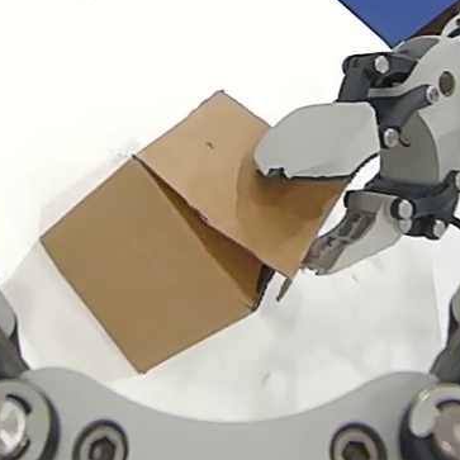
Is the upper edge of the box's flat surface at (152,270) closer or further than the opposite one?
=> closer
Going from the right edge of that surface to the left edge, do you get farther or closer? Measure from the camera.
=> farther
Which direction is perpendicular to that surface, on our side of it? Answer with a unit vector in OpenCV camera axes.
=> x=-0.40, y=0.44, z=-0.80
